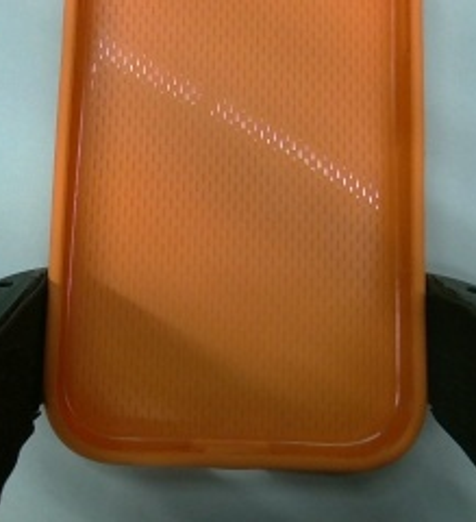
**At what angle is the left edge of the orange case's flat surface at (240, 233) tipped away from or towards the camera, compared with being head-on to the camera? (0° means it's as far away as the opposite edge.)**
5 deg towards.

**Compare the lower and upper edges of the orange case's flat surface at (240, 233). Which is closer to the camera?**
Lower.

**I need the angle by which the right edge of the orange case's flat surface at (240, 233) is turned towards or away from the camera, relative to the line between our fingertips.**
2 deg towards.

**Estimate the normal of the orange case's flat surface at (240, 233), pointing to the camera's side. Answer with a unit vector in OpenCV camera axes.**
[0.08, -0.13, -0.99]

